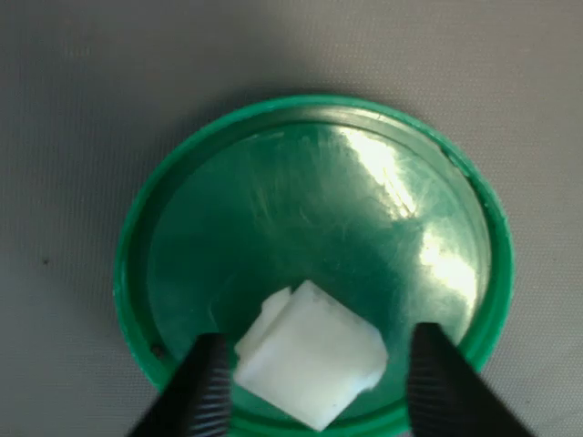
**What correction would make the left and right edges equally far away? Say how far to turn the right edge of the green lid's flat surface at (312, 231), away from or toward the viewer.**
Turn it toward the viewer by 4°

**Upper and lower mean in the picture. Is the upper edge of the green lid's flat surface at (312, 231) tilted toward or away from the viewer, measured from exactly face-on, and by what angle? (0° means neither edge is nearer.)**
Toward by 19°

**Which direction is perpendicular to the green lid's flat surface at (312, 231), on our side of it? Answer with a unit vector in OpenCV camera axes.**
(0.03, 0.31, -0.95)

